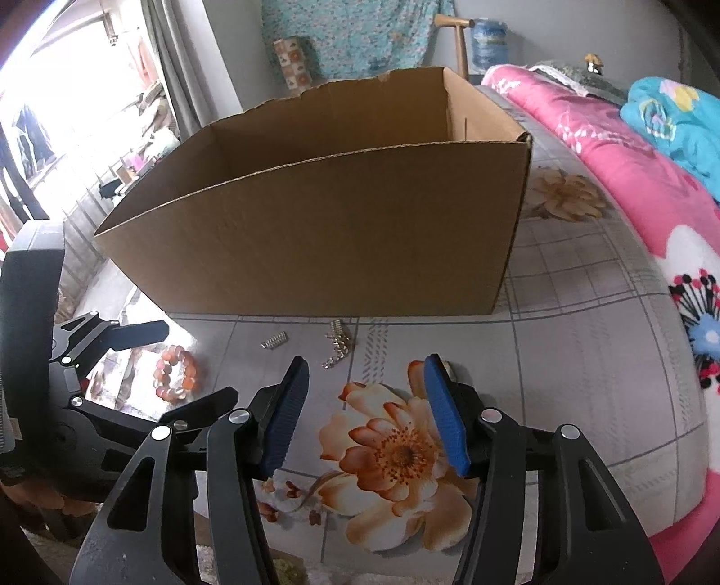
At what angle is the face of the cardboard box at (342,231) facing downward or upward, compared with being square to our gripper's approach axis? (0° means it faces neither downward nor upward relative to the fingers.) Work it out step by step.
Normal (right, down, forward): x=-0.12, y=0.83, z=-0.55
Fingers: x=0.03, y=-0.25, z=0.97
Result: downward by 42°

